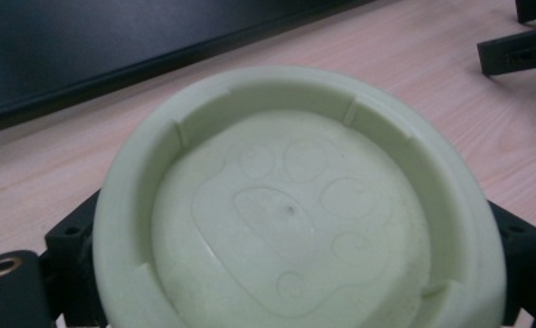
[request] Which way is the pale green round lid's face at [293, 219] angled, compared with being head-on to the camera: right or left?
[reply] right
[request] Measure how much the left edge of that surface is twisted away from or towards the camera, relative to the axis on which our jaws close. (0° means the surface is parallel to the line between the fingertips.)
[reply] 1° towards the camera
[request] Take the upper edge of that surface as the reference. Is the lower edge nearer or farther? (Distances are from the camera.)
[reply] nearer
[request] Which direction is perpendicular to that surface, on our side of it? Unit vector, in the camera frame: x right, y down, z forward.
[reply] [0.09, -0.51, -0.86]
